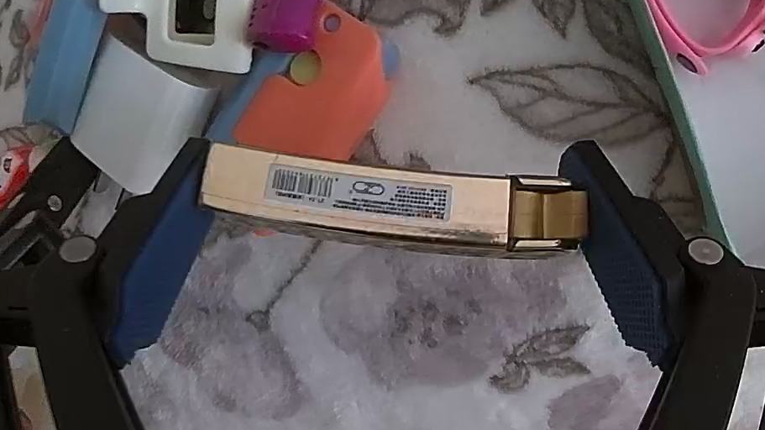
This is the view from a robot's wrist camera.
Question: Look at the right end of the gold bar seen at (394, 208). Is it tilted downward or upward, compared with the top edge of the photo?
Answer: Down.

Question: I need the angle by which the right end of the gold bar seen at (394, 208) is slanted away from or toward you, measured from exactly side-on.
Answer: 0°.

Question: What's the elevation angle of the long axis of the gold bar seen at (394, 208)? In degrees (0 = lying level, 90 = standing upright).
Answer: 9°.

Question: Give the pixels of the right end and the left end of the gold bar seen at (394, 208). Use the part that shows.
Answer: (586, 225) and (204, 171)

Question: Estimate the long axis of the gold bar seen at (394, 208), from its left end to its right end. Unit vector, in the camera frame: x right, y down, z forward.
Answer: (0.99, 0.15, -0.01)

